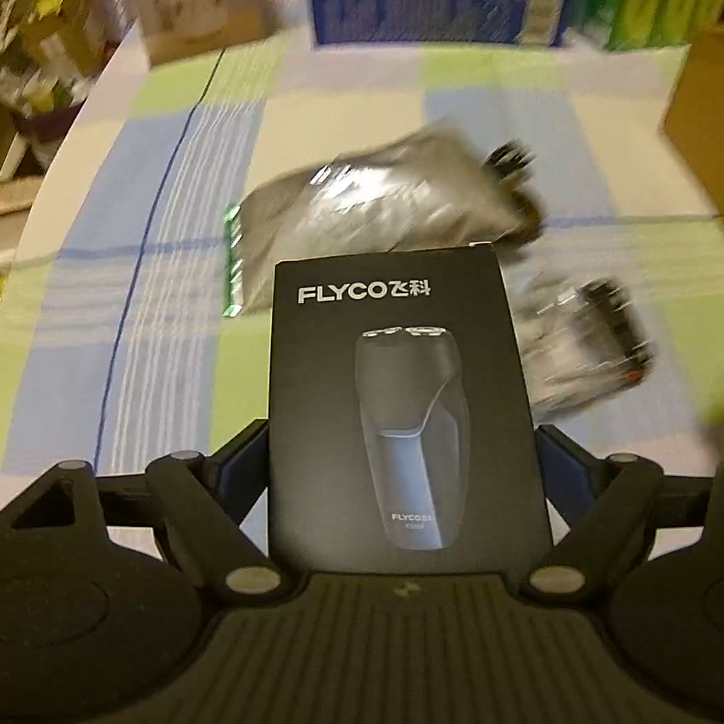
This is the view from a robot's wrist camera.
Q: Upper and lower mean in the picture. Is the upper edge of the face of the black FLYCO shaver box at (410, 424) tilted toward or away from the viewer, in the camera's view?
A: away from the viewer
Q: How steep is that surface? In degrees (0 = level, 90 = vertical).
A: 3 degrees
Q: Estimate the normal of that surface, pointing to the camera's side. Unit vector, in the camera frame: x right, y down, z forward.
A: (-0.09, -0.46, -0.88)
